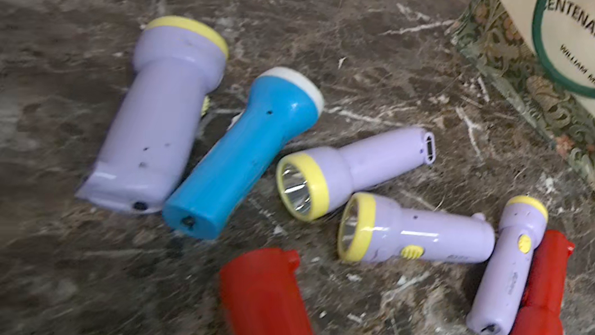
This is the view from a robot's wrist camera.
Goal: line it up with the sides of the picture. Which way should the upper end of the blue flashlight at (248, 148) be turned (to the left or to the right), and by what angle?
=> Turn it 37 deg left
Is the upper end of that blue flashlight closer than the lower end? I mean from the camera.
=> Nope
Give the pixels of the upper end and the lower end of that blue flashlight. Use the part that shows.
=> (303, 76) and (185, 233)
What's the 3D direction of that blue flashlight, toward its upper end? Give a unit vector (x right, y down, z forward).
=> x=0.43, y=-0.78, z=0.46
